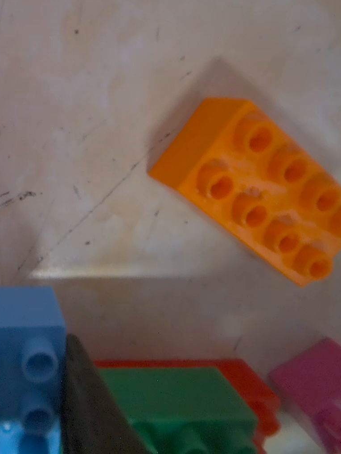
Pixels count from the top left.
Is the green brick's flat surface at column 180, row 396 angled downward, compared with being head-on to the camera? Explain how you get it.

Normal (right, down, forward): x=0.18, y=-0.94, z=-0.30
Result: no

